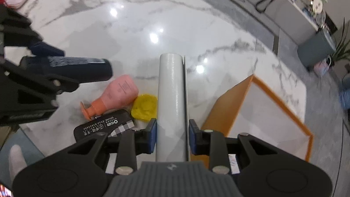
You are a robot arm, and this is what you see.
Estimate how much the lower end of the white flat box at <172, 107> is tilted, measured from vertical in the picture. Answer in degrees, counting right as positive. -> -1
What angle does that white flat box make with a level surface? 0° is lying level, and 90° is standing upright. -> 6°
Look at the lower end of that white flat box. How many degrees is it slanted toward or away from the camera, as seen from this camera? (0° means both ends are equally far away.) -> 24° toward
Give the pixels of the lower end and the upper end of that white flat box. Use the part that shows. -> <171, 162> and <173, 53>
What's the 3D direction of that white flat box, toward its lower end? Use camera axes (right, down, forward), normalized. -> (-0.01, 0.91, -0.41)
